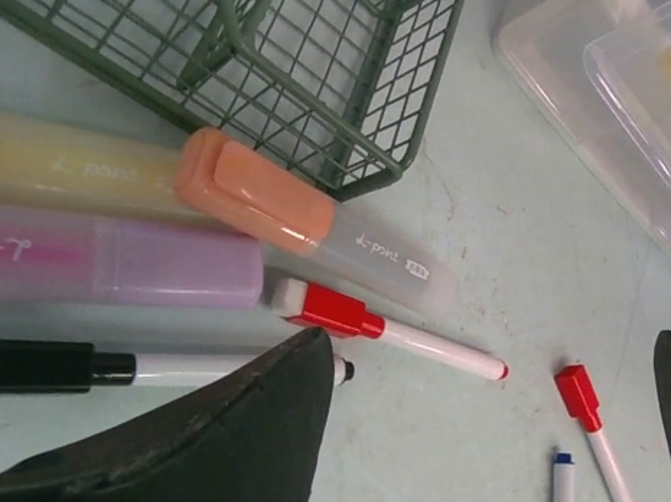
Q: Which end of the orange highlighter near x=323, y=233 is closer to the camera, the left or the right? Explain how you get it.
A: Ends: right x=452, y=300; left x=177, y=156
Axis, left to right (right, down, forward): [0.70, 0.36, 0.62]
Result: Left.
